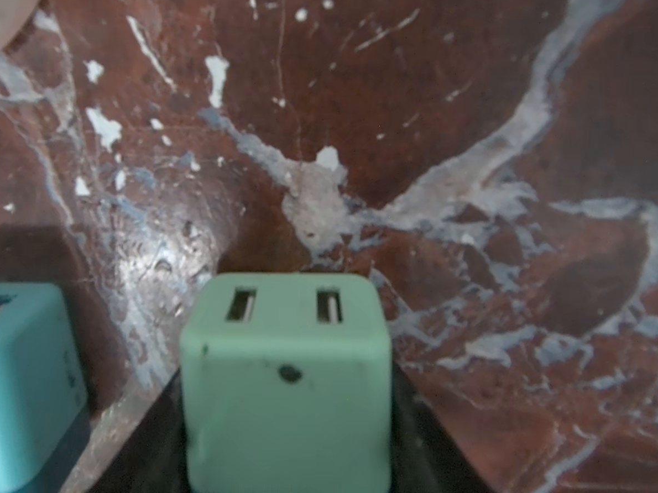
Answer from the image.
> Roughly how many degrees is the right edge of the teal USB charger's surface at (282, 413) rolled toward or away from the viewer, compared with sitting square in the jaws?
Toward by 3 degrees.
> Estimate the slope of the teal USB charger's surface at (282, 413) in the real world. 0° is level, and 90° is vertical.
6 degrees.
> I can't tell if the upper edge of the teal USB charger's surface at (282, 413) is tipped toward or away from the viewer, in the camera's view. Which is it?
Toward.
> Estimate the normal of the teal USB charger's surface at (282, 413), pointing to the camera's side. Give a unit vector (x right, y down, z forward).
x=0.07, y=0.37, z=-0.93
